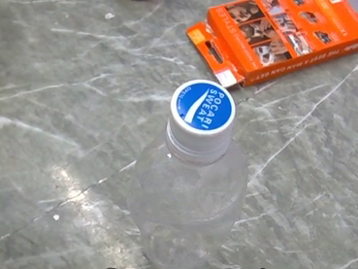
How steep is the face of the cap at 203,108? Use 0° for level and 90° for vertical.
3°

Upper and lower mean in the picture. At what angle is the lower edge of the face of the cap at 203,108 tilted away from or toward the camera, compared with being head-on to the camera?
toward the camera by 35°

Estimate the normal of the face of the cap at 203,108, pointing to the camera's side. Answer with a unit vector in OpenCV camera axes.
x=0.04, y=-0.52, z=-0.86

